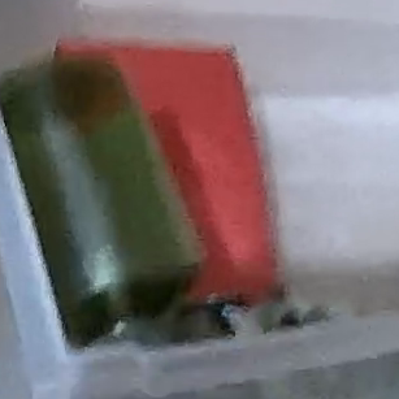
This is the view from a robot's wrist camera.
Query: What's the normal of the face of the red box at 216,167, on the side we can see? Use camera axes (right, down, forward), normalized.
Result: (0.36, -0.49, -0.80)
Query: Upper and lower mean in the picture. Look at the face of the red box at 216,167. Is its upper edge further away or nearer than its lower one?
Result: Further away.
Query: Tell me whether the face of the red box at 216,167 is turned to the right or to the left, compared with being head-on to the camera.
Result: Right.
